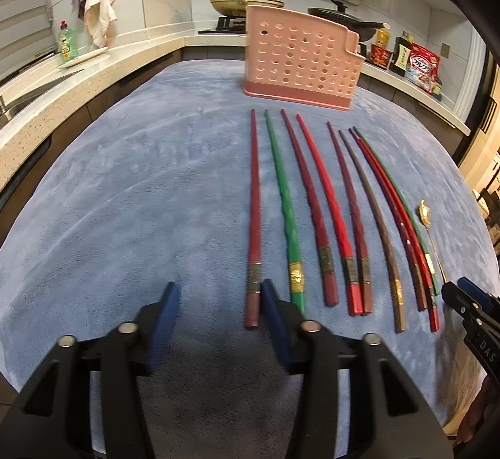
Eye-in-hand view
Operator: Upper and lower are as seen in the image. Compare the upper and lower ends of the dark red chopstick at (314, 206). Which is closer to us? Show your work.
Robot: Ends: upper (281, 109); lower (332, 306)
Axis, lower to upper (right, down, forward): (-0.02, -0.83, 0.56)
Result: the lower end
